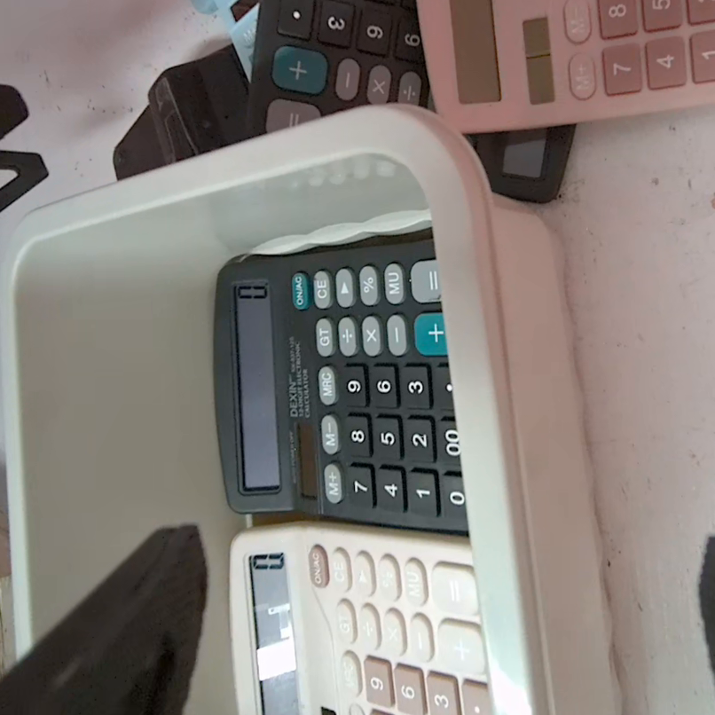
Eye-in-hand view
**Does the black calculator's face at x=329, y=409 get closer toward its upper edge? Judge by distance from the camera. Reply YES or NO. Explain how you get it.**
Normal (right, down, forward): x=-0.59, y=0.17, z=-0.79
Result: YES

